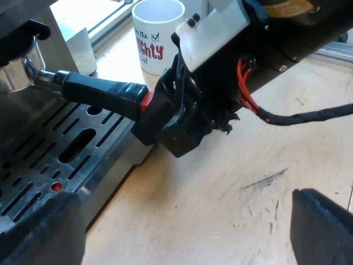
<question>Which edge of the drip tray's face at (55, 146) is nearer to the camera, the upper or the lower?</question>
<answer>Lower.</answer>
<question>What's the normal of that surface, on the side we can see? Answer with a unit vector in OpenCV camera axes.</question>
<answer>(-0.03, -0.69, -0.72)</answer>
